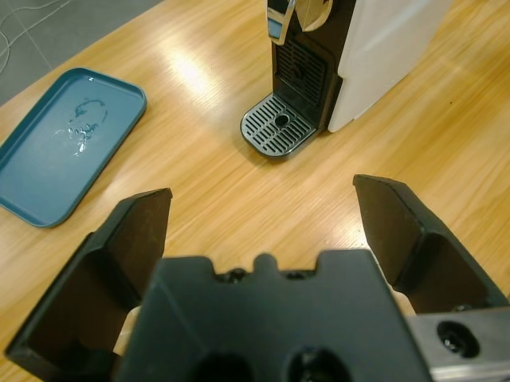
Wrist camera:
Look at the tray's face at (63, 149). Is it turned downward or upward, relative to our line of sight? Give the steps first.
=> Normal (right, down, forward): [-0.07, -0.37, -0.93]
Result: Up.
